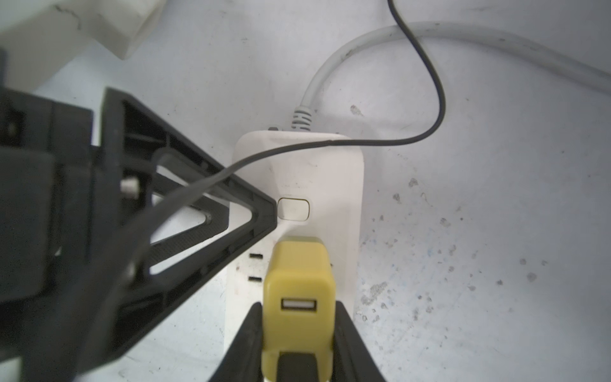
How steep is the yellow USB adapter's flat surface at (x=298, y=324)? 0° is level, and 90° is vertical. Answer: 5 degrees
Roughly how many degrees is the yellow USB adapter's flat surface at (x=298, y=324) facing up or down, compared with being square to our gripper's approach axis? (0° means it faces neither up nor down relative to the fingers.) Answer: Up by 26 degrees
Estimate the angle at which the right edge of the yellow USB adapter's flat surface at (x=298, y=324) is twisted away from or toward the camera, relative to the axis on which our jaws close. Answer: Toward by 1 degree
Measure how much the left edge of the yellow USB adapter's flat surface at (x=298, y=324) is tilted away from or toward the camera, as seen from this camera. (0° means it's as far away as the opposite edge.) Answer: Away by 2 degrees
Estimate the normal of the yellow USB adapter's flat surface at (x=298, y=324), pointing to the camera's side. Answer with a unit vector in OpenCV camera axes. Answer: x=0.00, y=0.01, z=-1.00
